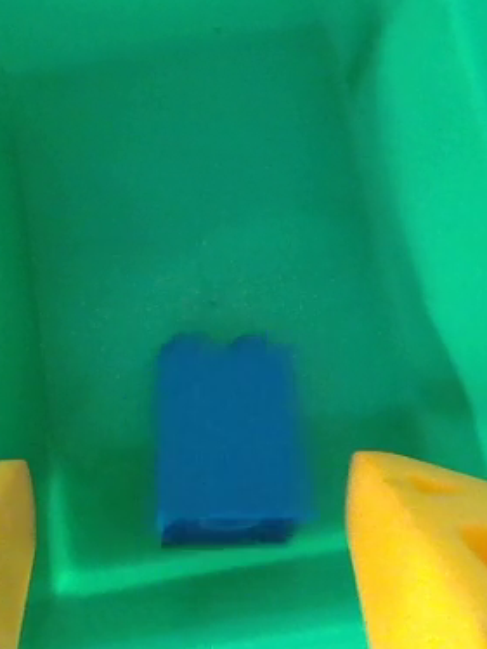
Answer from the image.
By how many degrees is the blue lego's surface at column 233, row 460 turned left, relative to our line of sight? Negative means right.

-8

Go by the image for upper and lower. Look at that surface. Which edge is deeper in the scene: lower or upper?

Upper

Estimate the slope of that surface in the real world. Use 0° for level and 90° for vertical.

19 degrees

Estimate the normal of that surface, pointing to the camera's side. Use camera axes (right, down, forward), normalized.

(0.16, -0.38, -0.91)

